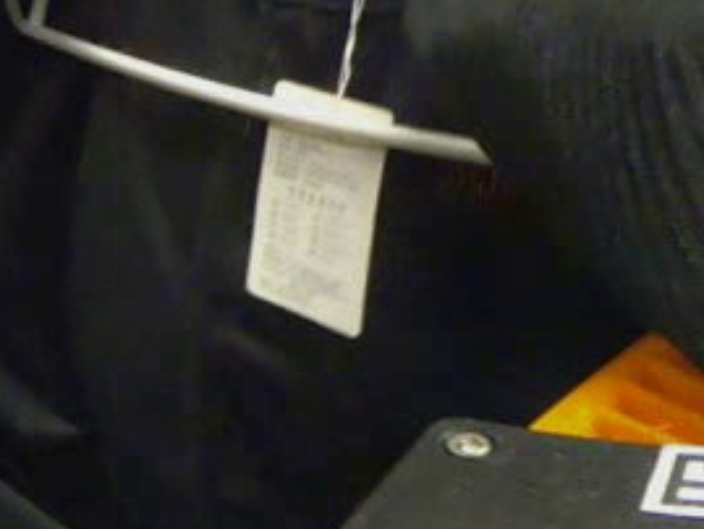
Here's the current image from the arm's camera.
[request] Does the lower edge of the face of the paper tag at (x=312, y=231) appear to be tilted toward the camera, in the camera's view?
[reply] Nope.
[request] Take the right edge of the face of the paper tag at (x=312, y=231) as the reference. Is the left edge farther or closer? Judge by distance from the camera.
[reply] Farther.
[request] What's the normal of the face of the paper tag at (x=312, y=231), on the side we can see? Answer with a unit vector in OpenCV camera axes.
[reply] (-0.51, 0.24, -0.83)
